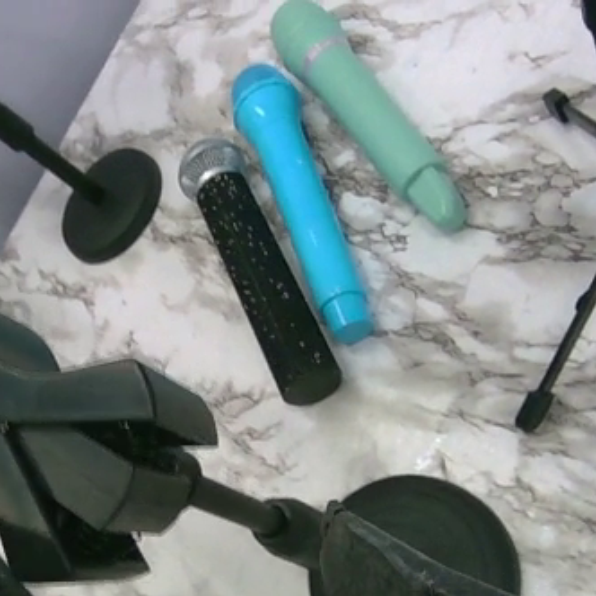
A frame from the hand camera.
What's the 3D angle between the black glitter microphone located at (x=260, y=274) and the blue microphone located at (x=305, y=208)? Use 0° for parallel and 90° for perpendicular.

6 degrees.

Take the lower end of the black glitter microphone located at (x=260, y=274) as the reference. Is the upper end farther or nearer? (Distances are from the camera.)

Farther.

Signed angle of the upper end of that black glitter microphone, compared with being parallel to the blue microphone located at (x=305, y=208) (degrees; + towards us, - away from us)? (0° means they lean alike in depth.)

-3

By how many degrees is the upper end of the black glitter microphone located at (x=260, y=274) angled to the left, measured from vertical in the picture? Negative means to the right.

26

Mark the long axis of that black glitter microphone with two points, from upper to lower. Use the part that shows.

(x=196, y=144) and (x=321, y=399)

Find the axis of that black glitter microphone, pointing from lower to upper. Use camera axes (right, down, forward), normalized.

[-0.38, -0.72, 0.58]

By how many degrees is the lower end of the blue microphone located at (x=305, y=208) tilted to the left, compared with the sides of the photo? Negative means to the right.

-22

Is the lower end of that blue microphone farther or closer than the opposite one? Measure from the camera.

Closer.

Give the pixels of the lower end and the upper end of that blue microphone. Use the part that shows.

(x=359, y=340) and (x=247, y=68)

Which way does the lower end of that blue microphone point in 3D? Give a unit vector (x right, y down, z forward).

[0.31, 0.79, -0.53]

